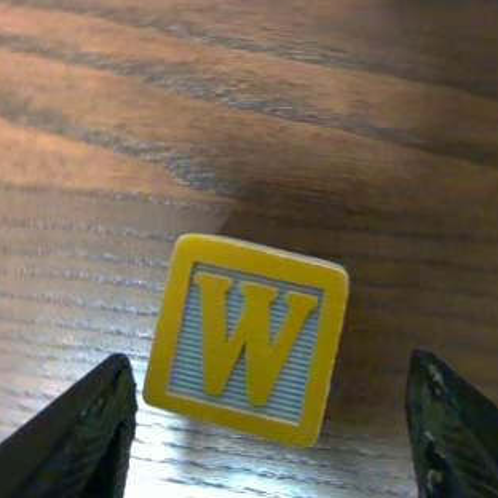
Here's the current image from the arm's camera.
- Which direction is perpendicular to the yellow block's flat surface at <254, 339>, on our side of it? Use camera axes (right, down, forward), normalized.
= x=-0.10, y=-0.01, z=-0.99
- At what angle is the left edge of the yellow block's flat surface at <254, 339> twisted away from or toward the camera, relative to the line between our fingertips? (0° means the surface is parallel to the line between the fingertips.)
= away by 4°
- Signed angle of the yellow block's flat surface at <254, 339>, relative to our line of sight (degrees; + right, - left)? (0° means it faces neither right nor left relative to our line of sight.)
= -5
